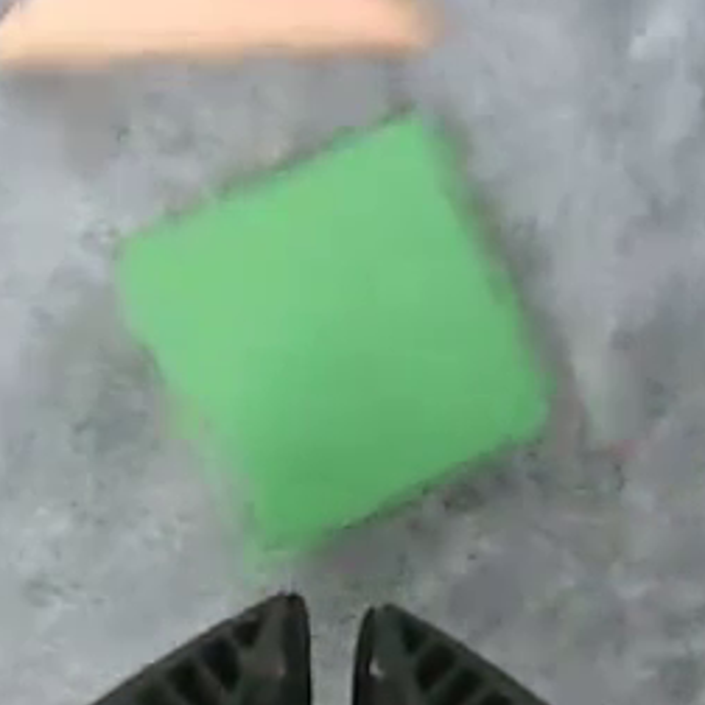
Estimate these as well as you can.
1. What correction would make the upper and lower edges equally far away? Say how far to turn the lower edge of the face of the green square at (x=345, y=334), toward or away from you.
Turn it away from me by 4 degrees.
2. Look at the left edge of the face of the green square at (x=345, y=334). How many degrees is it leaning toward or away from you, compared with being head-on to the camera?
Toward me by 1 degree.
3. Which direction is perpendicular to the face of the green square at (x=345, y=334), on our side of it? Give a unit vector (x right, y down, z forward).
x=0.03, y=-0.06, z=-1.00
